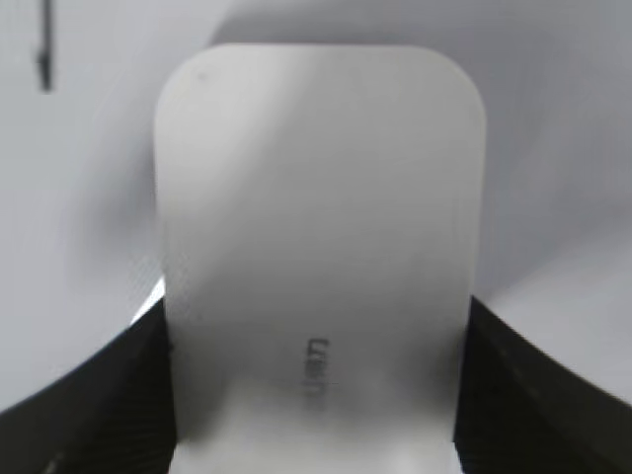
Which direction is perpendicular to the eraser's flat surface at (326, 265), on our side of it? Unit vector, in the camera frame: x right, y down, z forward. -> [0.02, 0.28, -0.96]
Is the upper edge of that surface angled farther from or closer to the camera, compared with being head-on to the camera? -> Closer to the camera.
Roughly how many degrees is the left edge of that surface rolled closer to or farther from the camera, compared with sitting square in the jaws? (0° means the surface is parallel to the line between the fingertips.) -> 1° farther from the camera.
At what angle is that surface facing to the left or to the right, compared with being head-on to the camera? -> 2° to the right.
